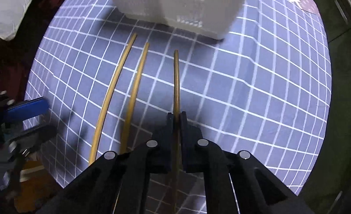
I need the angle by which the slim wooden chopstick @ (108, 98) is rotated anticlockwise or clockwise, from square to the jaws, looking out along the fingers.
clockwise by 21°

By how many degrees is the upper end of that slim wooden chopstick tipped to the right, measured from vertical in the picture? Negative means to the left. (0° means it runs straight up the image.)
18

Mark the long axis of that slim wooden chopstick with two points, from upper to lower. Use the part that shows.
(135, 33) and (91, 165)

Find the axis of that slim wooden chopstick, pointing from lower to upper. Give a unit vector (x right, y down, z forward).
(0.34, -0.94, -0.03)

